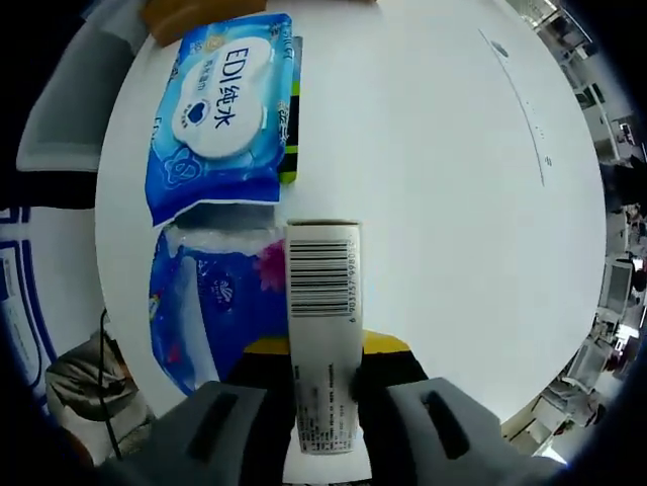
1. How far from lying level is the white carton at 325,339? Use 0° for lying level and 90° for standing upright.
6 degrees
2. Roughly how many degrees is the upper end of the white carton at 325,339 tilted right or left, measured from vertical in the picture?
0 degrees
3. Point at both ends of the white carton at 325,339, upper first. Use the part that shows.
324,220 and 326,454
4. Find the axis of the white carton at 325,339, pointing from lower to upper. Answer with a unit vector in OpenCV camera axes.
[-0.01, -1.00, 0.05]
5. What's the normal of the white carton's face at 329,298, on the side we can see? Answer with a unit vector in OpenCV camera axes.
[0.06, -0.02, -1.00]
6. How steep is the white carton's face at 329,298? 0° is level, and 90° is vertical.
5 degrees
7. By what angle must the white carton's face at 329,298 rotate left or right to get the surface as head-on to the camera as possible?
turn it 5 degrees left
